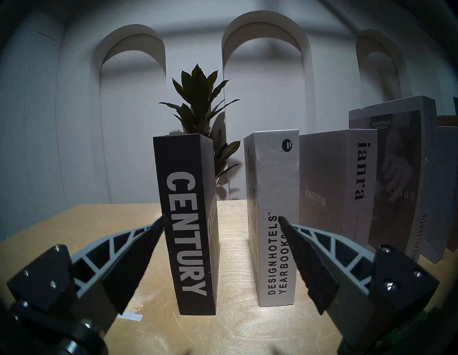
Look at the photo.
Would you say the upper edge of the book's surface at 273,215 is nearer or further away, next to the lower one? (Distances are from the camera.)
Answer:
Nearer.
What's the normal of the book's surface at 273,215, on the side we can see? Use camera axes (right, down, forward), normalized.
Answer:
(0.00, 0.17, -0.99)
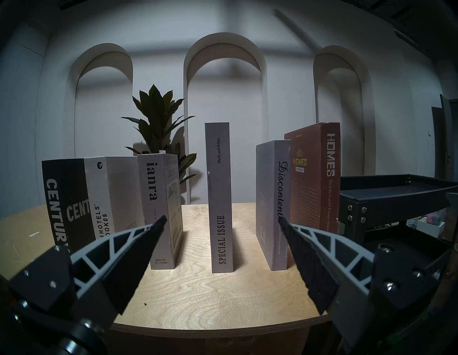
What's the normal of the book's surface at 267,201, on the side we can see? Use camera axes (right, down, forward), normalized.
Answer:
(-1.00, 0.03, -0.06)
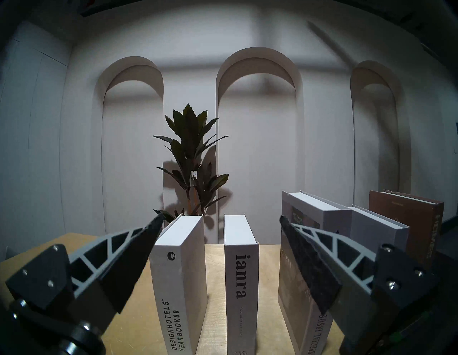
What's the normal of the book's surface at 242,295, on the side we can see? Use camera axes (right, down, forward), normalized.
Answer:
(0.05, 0.05, -1.00)
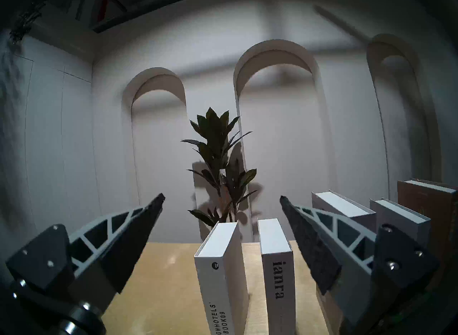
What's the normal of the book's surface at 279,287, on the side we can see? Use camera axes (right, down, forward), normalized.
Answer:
(-0.11, 0.05, -0.99)
